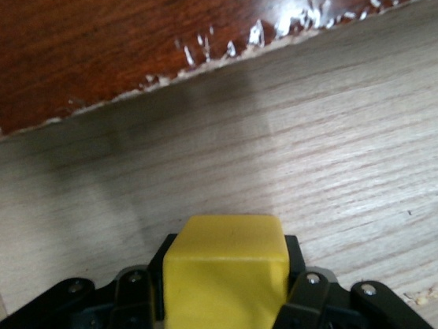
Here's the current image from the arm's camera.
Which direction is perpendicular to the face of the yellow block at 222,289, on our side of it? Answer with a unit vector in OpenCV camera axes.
[-0.13, 0.18, -0.98]
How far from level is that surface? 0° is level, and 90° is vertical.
4°
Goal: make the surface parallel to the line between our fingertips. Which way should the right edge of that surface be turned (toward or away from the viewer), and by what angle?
turn it away from the viewer by 1°
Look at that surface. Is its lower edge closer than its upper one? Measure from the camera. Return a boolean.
false
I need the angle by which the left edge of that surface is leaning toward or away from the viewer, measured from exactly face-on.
away from the viewer by 7°
